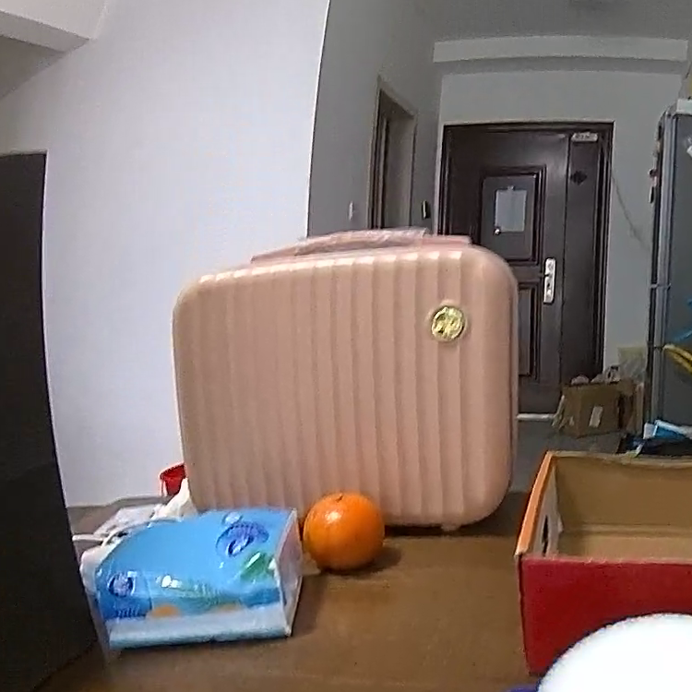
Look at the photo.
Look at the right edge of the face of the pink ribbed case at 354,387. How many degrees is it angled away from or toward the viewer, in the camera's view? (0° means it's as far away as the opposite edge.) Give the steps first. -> Normal (right, down, forward): [-0.30, 0.08, -0.95]
Result: 17° toward the viewer
